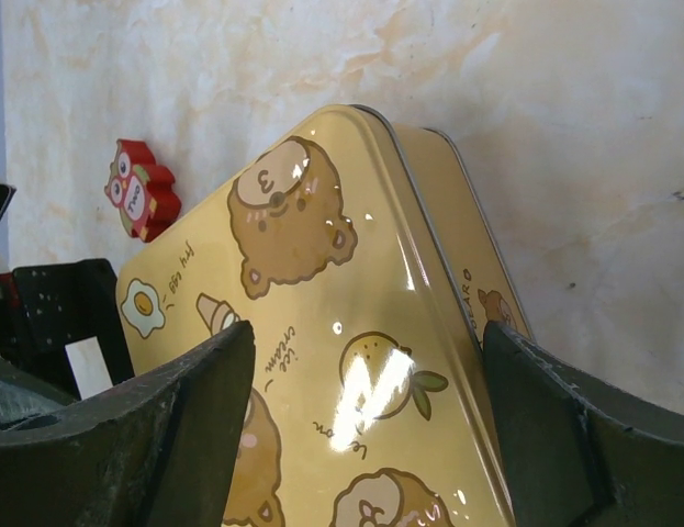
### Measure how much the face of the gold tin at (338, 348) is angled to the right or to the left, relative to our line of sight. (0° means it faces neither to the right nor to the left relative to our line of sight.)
41° left

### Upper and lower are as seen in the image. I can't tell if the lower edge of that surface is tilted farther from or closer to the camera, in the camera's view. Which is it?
Farther

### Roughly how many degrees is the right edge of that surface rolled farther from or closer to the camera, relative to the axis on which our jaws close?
35° closer

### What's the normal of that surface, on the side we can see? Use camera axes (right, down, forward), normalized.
[-0.64, 0.08, -0.77]

